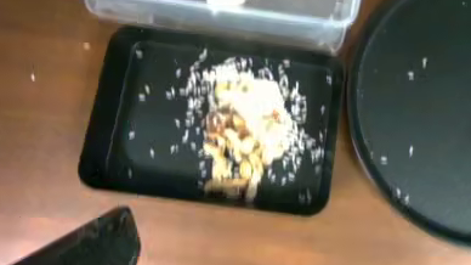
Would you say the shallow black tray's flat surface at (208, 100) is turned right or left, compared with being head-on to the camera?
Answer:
Left
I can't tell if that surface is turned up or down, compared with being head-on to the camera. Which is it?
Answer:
Up
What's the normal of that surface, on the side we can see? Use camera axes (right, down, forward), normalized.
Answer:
x=-0.17, y=-0.08, z=-0.98
